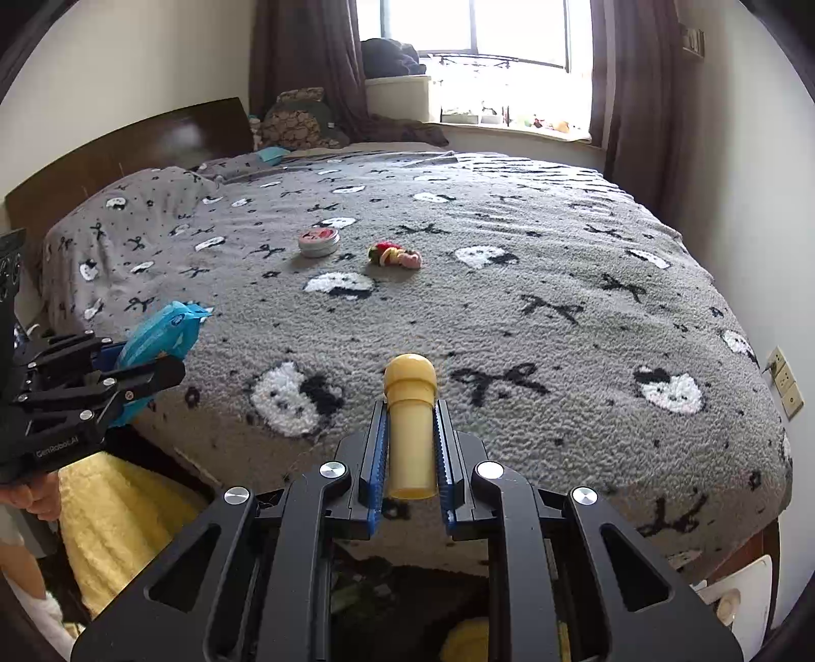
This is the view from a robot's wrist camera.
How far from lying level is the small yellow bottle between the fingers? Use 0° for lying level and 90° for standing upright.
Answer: 4 degrees
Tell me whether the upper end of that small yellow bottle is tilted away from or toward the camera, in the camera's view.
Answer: away from the camera
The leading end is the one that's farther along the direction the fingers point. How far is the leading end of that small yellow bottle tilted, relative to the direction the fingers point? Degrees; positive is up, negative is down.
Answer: 31
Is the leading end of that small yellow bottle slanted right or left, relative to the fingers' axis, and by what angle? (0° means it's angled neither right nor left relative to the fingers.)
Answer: 1 degree left
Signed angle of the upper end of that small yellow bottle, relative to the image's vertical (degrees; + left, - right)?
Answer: 2
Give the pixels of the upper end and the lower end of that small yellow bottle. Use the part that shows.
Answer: (409,353) and (413,501)
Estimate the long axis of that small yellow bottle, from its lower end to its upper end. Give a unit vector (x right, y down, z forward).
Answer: (-0.02, -0.71, 0.70)
